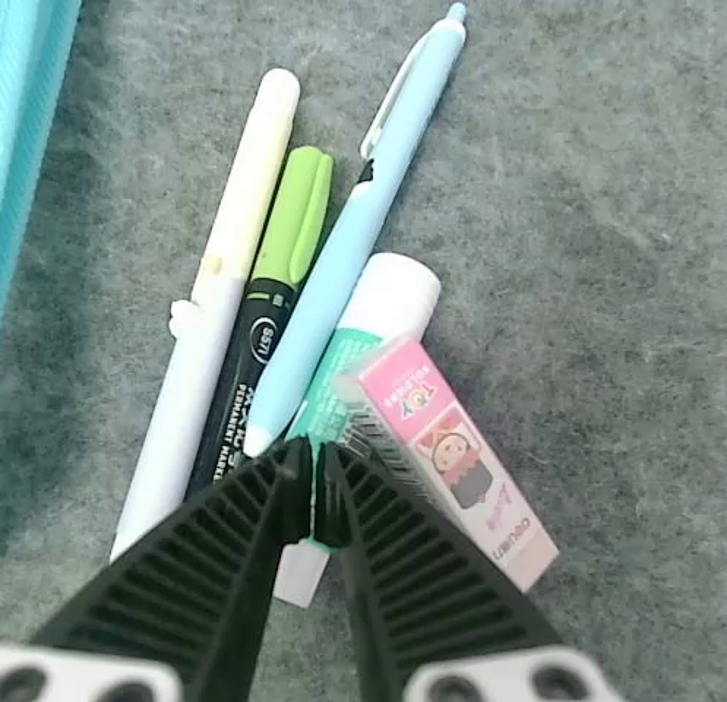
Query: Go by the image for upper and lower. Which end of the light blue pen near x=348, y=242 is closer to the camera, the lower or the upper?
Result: Lower.
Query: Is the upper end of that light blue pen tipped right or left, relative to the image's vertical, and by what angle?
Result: 24° right.
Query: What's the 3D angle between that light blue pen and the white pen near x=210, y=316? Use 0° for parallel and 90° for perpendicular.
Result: 10°.
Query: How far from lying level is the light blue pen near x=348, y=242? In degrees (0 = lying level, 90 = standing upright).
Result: 4°.
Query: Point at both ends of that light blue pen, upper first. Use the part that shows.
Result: x=455, y=1 and x=253, y=457
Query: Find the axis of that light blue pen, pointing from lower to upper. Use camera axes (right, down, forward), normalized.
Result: x=0.35, y=-0.86, z=0.37
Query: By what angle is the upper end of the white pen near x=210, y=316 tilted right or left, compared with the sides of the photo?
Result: 17° right.
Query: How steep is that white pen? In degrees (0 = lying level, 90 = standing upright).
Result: 1°.
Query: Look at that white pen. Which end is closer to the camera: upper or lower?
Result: Lower.
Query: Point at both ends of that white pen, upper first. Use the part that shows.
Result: x=284, y=70 and x=134, y=564
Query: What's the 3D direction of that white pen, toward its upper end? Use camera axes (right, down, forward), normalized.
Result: x=0.21, y=-0.93, z=0.29
